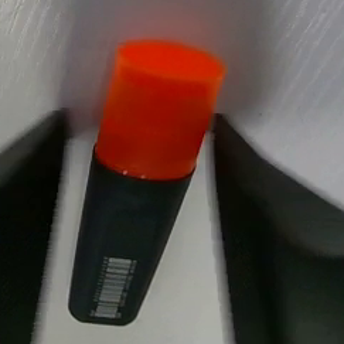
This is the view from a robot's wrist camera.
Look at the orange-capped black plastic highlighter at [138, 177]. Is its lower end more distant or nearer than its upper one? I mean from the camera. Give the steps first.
Ends: lower [101, 326]; upper [172, 42]
Axis, upper to lower (right, down, forward): (-0.21, 0.72, 0.66)
Result: more distant
